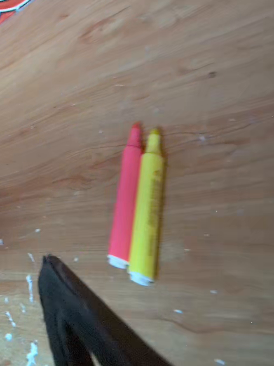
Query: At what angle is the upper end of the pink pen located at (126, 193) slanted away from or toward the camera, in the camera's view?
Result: 17° away
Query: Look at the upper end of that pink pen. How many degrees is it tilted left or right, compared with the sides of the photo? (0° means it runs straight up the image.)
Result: 8° right
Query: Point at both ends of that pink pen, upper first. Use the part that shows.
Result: (136, 123) and (116, 267)
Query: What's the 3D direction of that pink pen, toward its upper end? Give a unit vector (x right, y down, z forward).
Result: (0.16, -0.93, 0.32)
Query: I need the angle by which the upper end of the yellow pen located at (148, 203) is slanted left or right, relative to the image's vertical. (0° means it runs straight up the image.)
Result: 5° right
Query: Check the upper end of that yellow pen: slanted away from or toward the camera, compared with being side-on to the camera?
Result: Away
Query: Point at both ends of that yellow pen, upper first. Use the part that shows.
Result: (155, 128) and (140, 284)
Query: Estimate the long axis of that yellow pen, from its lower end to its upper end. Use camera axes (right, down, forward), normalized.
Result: (0.15, -0.94, 0.31)
